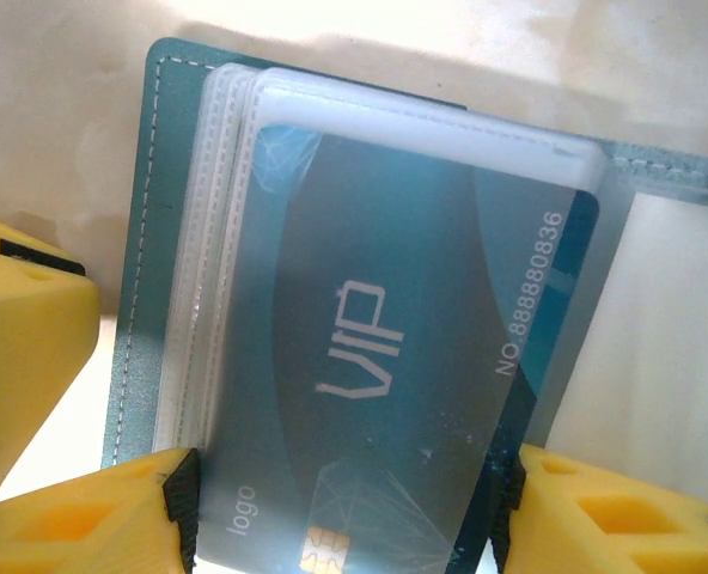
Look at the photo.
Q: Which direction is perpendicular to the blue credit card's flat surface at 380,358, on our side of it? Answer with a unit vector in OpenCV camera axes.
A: x=-0.08, y=0.22, z=-0.97
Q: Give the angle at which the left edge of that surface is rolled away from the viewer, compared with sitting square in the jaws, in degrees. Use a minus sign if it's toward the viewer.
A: 6
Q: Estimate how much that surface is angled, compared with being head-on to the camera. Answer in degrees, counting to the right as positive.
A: -2
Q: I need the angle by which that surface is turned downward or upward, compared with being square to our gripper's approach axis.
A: 13 degrees upward
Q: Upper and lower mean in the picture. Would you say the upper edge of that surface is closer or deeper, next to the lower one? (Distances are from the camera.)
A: closer
